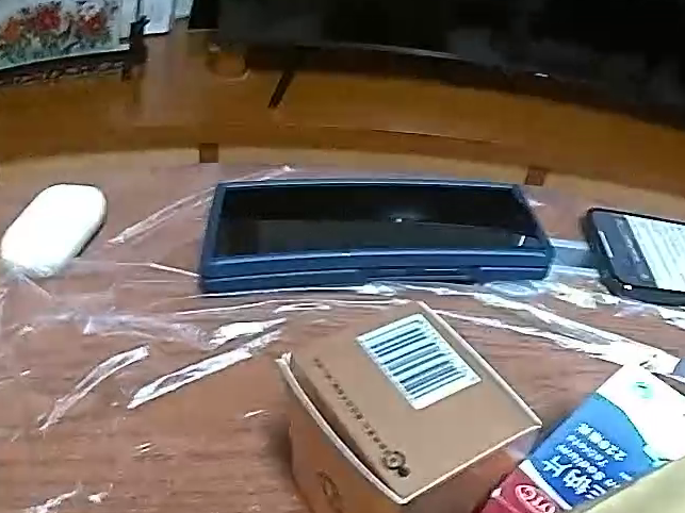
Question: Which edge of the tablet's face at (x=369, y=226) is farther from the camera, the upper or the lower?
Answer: Upper

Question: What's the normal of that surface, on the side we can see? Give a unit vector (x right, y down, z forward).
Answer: (0.06, -0.81, -0.59)

